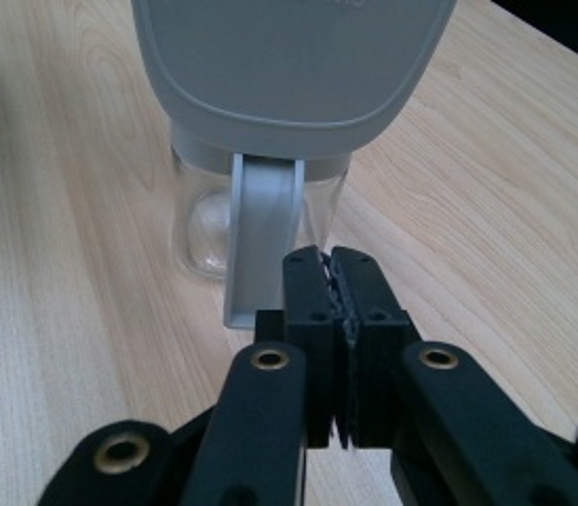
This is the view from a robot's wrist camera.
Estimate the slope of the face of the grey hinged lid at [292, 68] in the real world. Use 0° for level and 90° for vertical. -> 86°
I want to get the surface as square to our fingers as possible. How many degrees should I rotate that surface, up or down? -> Turn it up by 28°
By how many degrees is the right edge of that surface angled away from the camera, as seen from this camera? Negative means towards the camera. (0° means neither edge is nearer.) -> 3
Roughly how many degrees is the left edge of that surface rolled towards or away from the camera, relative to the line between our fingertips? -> Towards by 3°
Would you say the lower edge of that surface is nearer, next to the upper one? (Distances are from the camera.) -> No
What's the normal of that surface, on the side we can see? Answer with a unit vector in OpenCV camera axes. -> x=0.05, y=0.72, z=-0.69
